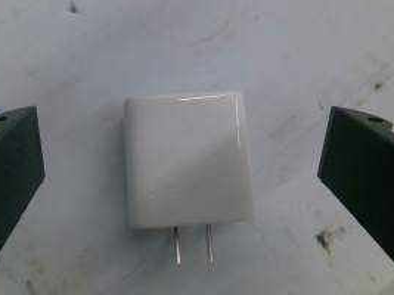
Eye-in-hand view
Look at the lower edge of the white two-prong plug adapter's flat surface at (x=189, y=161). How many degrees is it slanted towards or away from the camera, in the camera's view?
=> towards by 2 degrees
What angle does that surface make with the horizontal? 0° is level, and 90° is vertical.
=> 2 degrees
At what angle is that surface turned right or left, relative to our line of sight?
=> right by 5 degrees
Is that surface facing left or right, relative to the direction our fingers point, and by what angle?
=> left by 2 degrees
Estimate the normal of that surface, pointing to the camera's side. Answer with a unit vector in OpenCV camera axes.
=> [0.11, -0.07, -0.99]
